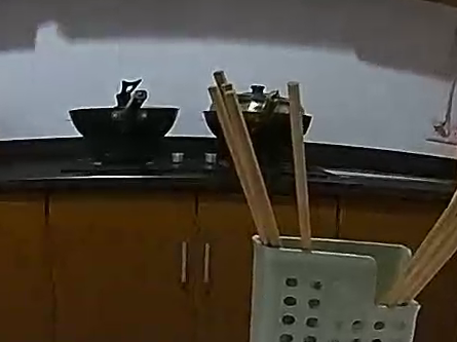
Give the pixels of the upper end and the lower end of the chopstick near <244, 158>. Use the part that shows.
<214, 72> and <272, 246>
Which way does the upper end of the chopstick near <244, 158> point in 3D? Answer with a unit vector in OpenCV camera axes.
(-0.30, -0.92, -0.24)
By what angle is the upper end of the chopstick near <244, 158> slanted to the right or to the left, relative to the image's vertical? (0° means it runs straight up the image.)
18 degrees left.
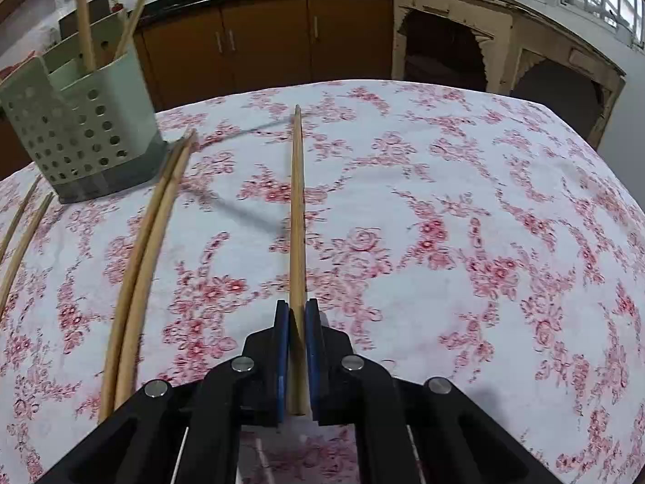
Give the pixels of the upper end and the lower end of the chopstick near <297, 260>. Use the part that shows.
<297, 105> and <298, 414>
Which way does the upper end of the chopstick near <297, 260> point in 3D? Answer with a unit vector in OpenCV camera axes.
(-0.06, -0.77, 0.64)
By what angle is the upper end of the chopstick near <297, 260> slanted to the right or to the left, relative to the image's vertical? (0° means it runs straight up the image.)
0 degrees.
